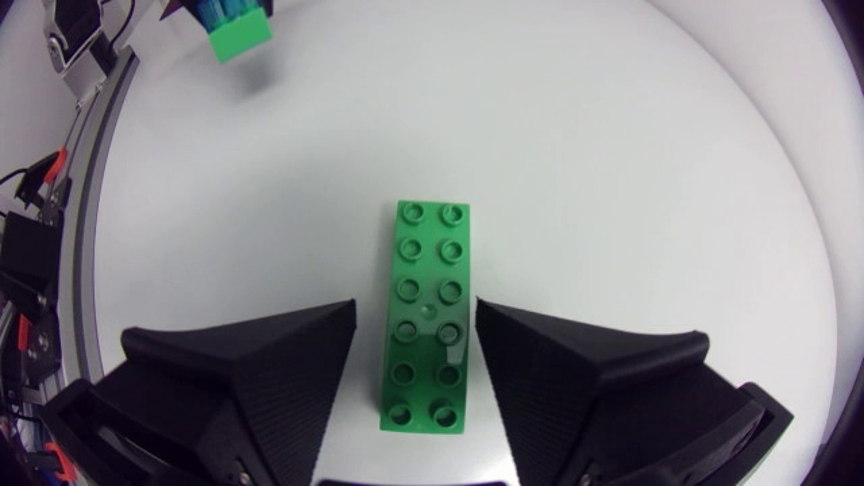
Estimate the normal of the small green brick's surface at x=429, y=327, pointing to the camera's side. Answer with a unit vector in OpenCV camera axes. [0.02, -0.36, -0.93]
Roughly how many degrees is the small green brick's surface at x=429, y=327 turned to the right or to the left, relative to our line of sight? to the right by 1°
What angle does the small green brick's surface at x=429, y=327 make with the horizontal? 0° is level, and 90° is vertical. 1°
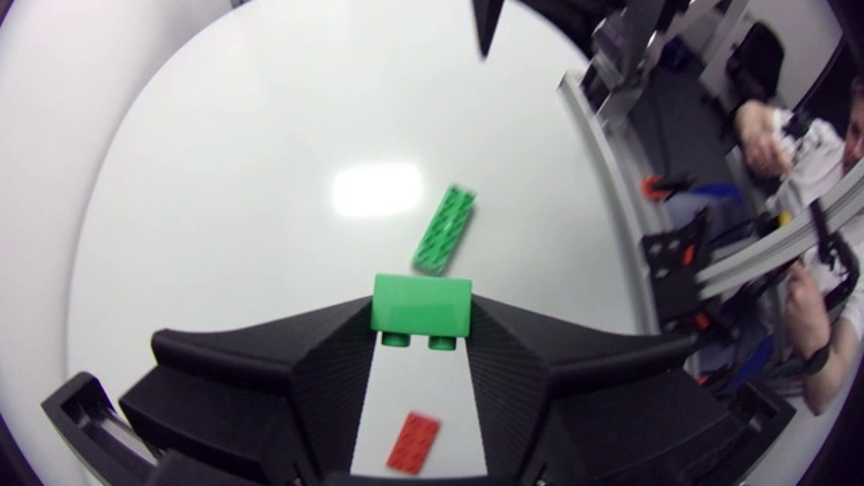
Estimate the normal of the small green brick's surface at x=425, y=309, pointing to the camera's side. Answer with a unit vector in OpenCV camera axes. [-0.02, -0.22, -0.98]
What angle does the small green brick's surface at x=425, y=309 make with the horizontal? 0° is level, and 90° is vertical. 9°
